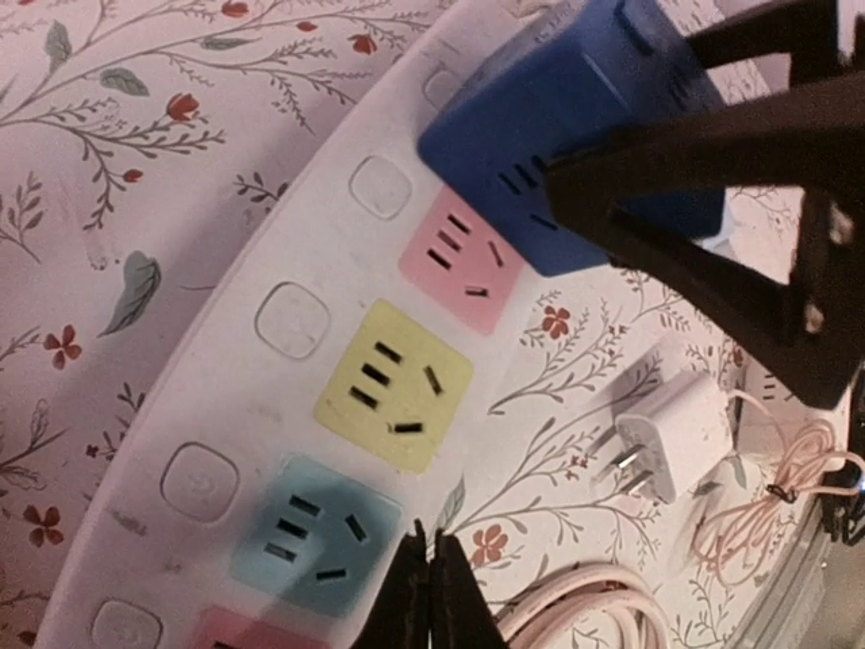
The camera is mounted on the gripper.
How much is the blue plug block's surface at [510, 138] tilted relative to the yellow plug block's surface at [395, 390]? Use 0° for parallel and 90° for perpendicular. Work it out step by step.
Normal (right, down, forward): [-0.51, 0.76, -0.40]
Other normal: [0.49, -0.10, -0.87]
Result: 89°

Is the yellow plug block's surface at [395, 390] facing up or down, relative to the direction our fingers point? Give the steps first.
Normal (right, down, forward): [0.49, -0.10, -0.87]
Fingers: [0.00, -0.44, 0.90]
Result: up

